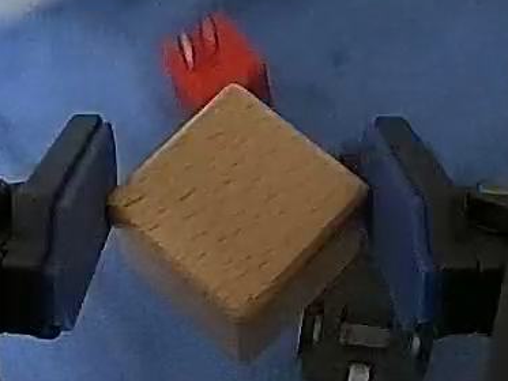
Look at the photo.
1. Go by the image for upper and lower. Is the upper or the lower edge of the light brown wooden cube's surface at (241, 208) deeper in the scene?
The upper edge
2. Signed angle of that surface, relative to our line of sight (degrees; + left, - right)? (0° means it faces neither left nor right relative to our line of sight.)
2
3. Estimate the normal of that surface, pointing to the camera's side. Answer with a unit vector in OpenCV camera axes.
x=-0.03, y=-0.46, z=-0.89
